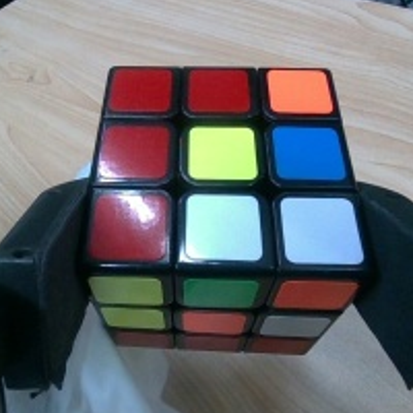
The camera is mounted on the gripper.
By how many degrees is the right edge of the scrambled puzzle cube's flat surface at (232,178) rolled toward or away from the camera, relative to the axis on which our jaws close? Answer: Toward by 4 degrees
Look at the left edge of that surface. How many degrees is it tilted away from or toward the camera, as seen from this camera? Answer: Toward by 4 degrees
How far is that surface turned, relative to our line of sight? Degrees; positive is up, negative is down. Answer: 33
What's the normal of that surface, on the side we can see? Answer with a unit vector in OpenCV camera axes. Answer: [0.00, -0.49, -0.87]
